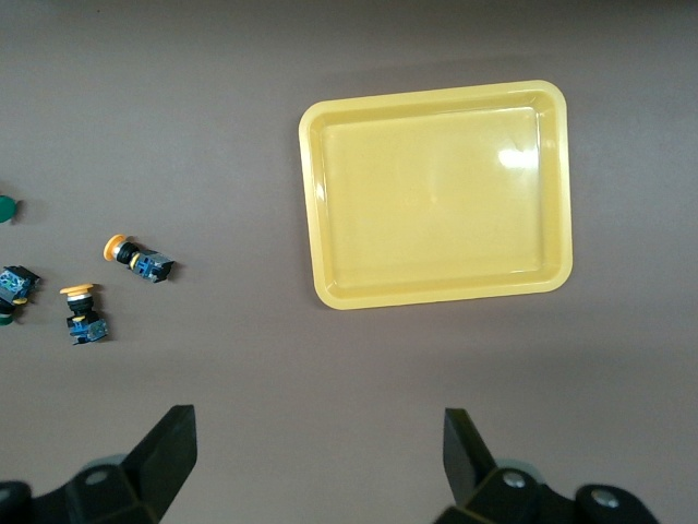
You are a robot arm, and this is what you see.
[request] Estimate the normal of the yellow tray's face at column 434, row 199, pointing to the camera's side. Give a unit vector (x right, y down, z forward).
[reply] (-0.03, 0.11, -0.99)
